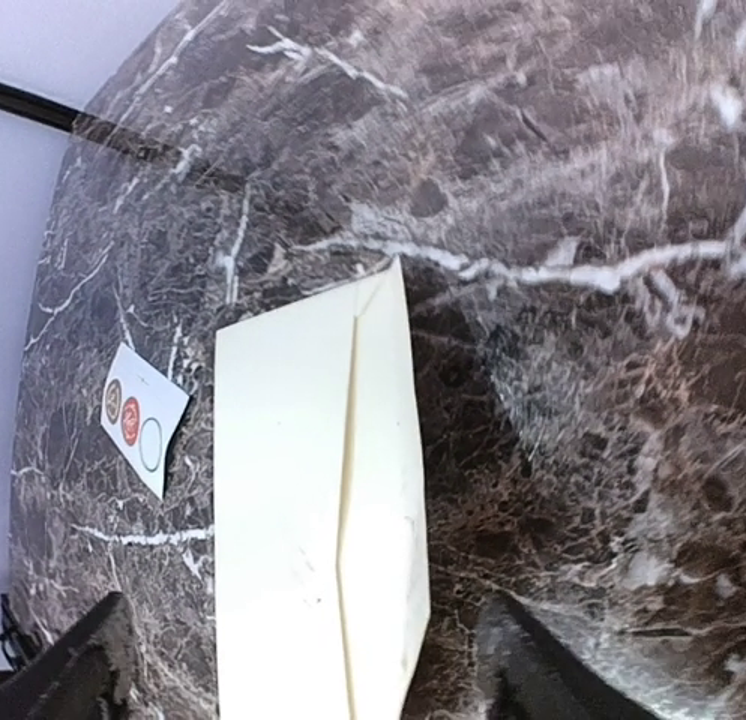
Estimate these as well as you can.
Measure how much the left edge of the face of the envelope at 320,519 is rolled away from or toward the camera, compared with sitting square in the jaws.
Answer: away from the camera by 45 deg
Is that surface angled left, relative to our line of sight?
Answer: yes
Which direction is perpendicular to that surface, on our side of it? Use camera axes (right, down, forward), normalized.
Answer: x=-0.62, y=-0.16, z=-0.77
